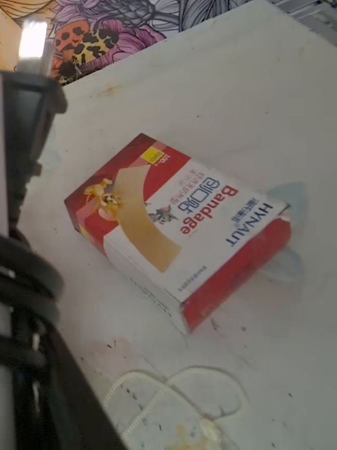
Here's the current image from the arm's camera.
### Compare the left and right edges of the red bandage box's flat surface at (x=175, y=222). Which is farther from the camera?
left

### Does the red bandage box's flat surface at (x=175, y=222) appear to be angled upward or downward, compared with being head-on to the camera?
up

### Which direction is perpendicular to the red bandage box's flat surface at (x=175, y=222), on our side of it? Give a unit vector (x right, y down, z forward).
(-0.14, -0.54, -0.83)

